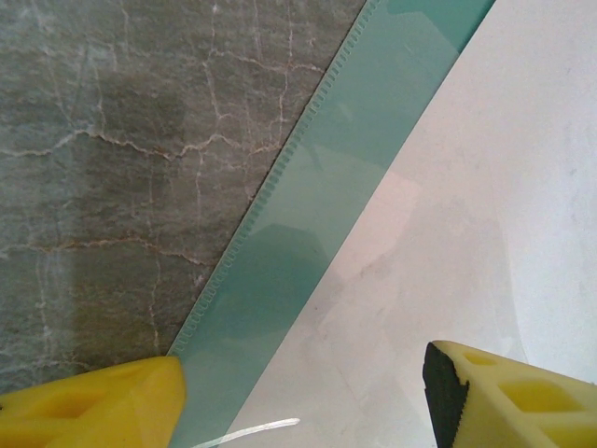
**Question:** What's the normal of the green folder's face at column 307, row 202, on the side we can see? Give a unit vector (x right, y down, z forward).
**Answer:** [0.43, 0.20, -0.88]

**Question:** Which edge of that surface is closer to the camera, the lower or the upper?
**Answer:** the upper edge

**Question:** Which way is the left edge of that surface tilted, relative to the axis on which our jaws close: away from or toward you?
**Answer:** toward me

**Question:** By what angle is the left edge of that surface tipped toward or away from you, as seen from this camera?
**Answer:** 27° toward me

